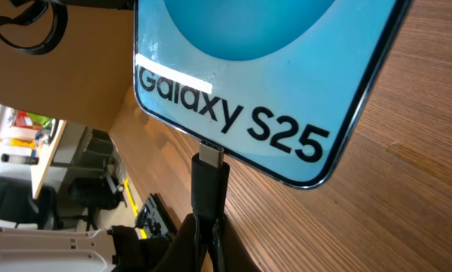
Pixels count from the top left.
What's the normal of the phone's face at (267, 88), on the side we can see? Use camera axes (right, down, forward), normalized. (-0.53, 0.28, -0.80)
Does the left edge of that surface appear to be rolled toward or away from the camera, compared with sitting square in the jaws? away
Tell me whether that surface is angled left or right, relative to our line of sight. left
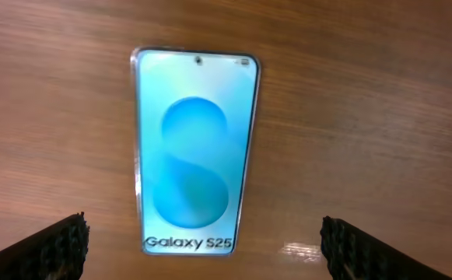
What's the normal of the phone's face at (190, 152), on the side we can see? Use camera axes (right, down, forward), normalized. (0.12, 0.35, -0.93)
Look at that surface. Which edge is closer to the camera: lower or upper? upper
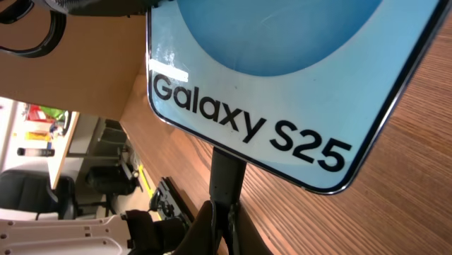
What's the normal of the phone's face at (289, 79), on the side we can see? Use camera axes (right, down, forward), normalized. (-0.48, 0.34, -0.81)
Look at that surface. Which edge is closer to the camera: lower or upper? upper
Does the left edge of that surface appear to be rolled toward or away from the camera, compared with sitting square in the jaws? away
